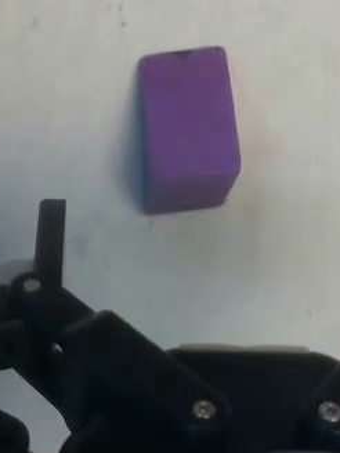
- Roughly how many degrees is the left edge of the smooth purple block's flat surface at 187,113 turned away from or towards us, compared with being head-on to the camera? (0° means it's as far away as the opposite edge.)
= 4° towards us
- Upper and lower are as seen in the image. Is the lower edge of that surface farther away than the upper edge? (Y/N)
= N
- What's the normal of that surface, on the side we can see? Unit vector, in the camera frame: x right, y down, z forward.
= x=0.04, y=-0.22, z=-0.97
